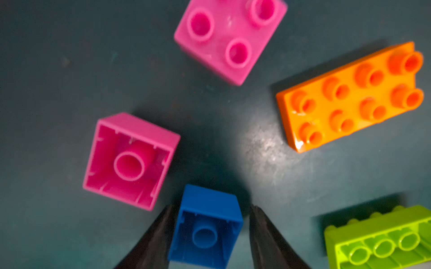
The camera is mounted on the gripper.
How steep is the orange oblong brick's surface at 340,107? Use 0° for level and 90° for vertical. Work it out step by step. Normal (right, down, forward): [0.05, 0.25, -0.97]
Up: [0.05, 0.26, -0.96]
Result: 1°
